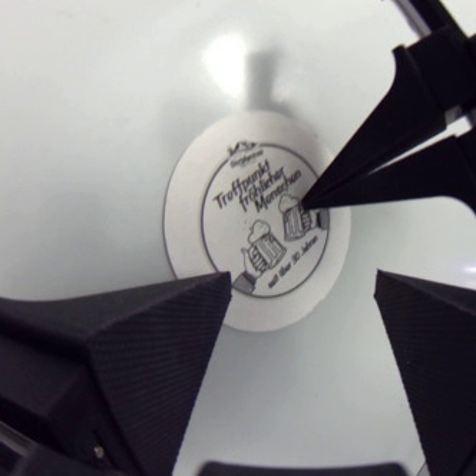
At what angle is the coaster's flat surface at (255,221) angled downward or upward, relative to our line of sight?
1° down
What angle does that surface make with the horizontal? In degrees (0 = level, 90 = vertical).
0°
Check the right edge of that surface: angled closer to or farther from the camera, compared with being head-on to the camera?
farther
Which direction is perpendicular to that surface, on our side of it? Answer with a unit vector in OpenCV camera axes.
x=0.46, y=0.05, z=-0.89
